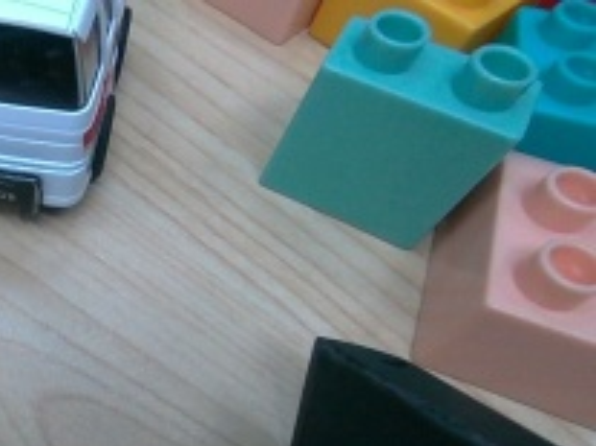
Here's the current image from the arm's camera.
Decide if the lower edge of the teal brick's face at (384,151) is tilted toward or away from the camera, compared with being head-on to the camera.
Away from the camera.
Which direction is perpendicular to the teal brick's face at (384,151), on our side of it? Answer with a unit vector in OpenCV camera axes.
(-0.28, 0.64, -0.71)
